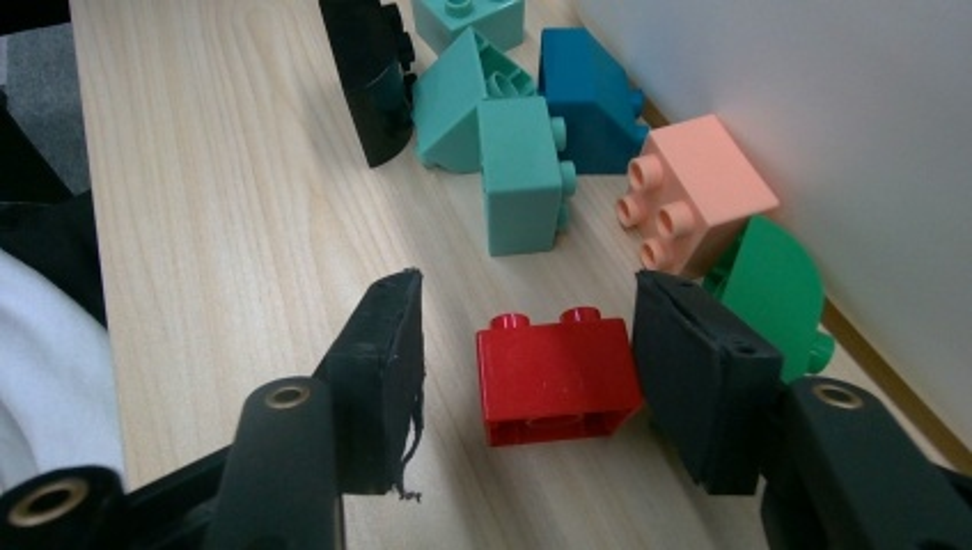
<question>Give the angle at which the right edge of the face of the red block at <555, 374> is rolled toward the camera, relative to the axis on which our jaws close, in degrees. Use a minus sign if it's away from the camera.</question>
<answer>-3</answer>
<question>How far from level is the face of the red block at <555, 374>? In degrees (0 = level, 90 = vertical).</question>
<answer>5°</answer>
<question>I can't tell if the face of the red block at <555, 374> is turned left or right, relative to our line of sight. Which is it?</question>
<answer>right</answer>
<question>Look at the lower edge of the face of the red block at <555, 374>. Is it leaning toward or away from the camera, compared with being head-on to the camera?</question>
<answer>toward</answer>
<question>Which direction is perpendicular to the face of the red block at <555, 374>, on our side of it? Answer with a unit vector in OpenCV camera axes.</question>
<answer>(0.07, -0.47, -0.88)</answer>
